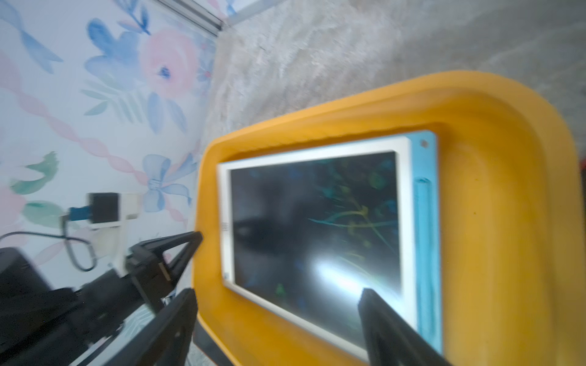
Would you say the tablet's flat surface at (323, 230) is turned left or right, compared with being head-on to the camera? Left
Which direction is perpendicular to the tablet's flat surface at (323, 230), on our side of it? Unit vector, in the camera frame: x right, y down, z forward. x=-0.61, y=0.04, z=-0.79
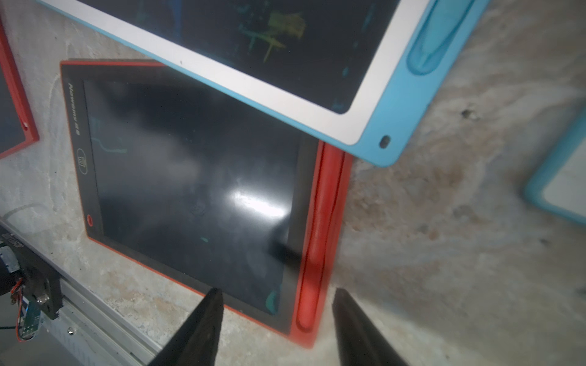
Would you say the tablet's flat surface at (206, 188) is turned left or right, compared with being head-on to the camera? Left
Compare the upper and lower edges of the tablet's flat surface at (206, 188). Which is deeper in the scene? The lower edge
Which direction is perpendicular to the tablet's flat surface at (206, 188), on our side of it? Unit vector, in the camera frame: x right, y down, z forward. x=-0.31, y=0.25, z=-0.91
